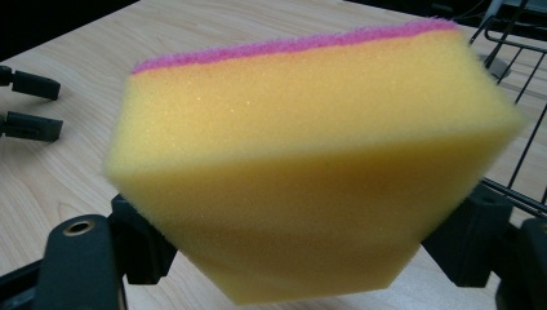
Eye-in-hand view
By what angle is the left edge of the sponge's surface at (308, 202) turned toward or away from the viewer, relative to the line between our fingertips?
4 degrees toward
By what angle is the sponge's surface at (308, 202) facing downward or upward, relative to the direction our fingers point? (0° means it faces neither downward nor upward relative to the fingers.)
33 degrees down
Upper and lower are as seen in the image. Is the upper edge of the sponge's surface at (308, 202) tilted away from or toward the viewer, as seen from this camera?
toward
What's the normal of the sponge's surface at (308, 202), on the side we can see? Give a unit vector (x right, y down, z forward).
(0.07, 0.77, -0.63)
